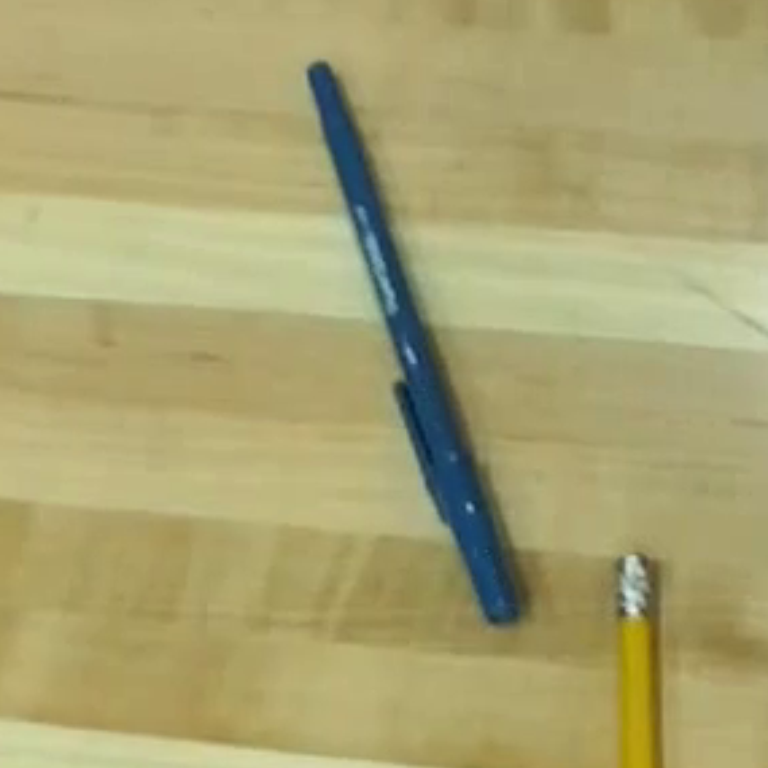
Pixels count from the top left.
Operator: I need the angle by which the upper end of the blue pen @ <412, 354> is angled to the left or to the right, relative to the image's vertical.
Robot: Left by 18°.
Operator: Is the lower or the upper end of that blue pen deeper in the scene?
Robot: Upper.
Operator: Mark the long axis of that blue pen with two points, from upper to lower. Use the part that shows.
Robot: <317, 63> and <501, 626>
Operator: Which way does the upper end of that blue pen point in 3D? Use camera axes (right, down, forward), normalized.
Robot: x=-0.26, y=-0.83, z=0.50
